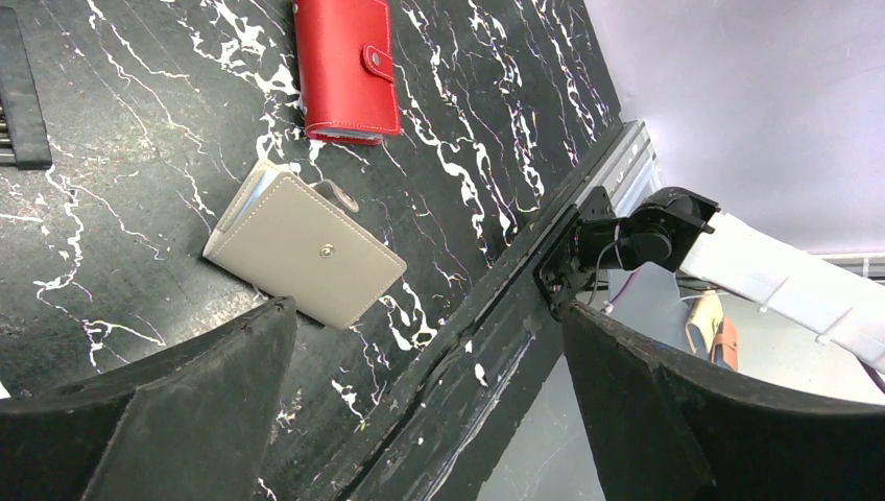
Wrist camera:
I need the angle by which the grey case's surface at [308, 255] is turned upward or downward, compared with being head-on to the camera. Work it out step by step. Normal (right, down, forward): (0.32, 0.47, -0.82)
Result: Downward by 28°
